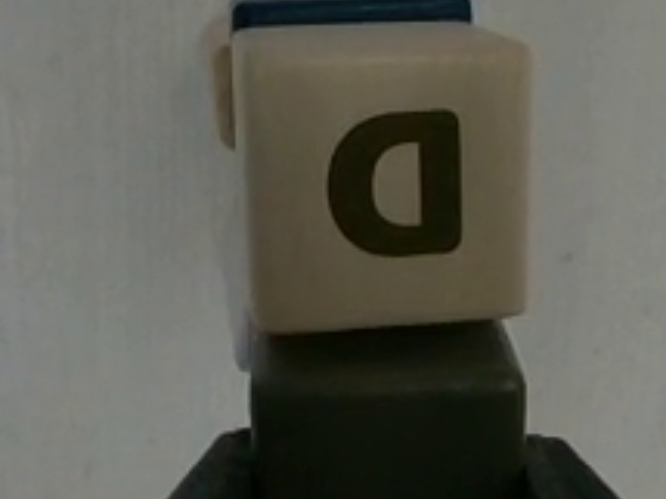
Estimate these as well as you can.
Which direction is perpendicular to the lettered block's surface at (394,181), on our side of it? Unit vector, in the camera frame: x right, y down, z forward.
(0.10, 0.17, -0.98)
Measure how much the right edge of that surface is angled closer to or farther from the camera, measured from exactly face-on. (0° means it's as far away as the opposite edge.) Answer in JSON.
{"direction": "farther", "degrees": 8}
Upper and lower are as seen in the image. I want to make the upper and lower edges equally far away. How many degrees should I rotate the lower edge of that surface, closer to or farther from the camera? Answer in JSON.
{"turn": "closer", "degrees": 7}
